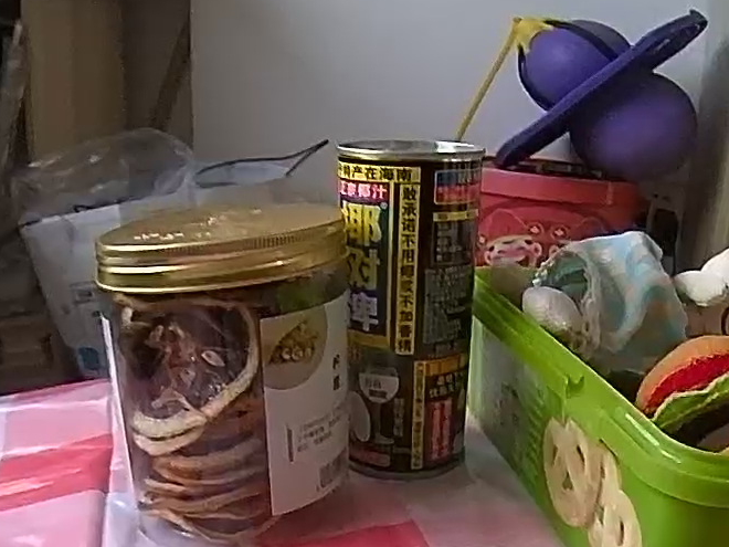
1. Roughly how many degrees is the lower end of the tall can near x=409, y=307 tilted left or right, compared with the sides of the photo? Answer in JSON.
{"direction": "none", "degrees": 0}
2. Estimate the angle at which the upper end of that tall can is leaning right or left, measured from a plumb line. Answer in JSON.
{"direction": "left", "degrees": 2}
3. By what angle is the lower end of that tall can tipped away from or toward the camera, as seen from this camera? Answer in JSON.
{"direction": "away", "degrees": 16}
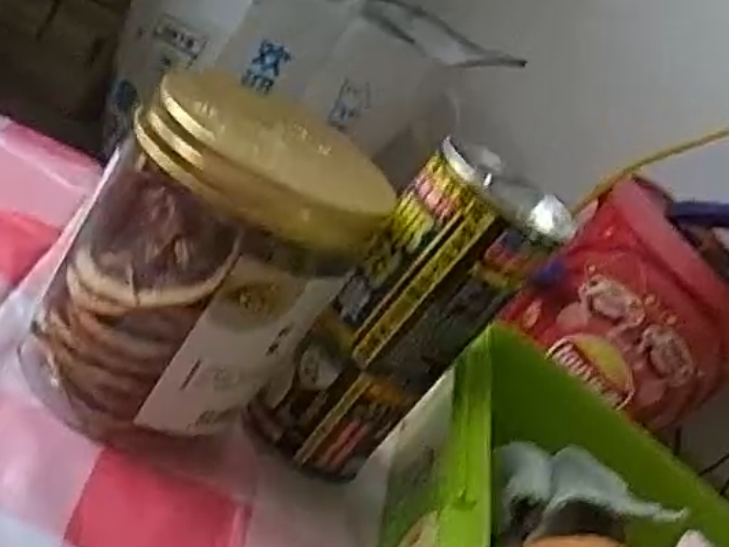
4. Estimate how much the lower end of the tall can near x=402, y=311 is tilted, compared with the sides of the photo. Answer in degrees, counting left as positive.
38
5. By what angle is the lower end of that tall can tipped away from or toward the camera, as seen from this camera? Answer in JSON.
{"direction": "away", "degrees": 21}
